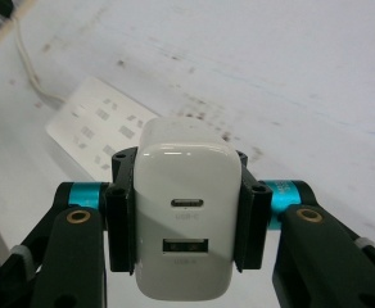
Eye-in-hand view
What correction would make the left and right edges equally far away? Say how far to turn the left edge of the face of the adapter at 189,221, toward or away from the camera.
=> Turn it away from the camera by 8°.
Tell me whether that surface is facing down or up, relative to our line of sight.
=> Down.
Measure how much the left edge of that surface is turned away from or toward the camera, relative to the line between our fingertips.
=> Away from the camera by 1°.
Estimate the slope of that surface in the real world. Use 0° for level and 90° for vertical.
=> 44°.
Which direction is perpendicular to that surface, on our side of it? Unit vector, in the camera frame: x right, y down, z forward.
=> x=0.12, y=0.23, z=-0.97
